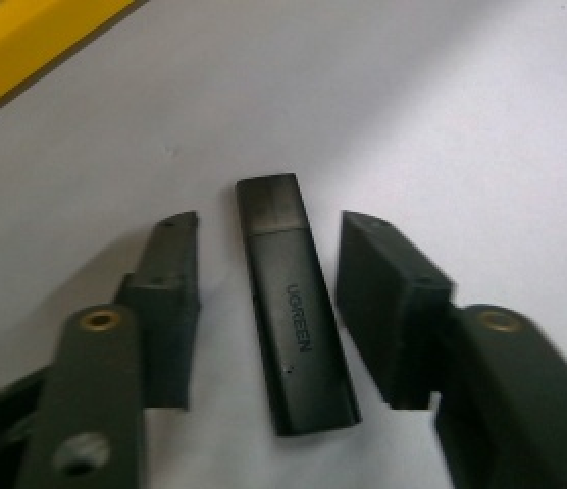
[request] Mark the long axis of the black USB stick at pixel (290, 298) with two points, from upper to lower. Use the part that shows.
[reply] (262, 175) and (320, 430)
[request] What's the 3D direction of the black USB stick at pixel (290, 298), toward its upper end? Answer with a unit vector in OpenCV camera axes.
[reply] (-0.22, -0.92, 0.33)
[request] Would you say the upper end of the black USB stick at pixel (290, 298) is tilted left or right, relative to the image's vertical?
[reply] left
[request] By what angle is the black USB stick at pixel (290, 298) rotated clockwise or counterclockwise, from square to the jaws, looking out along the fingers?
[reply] 12 degrees counterclockwise
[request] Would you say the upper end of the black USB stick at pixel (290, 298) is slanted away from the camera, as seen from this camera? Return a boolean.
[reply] true
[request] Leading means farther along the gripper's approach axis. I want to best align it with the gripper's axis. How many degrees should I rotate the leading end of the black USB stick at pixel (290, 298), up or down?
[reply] turn it 51 degrees down
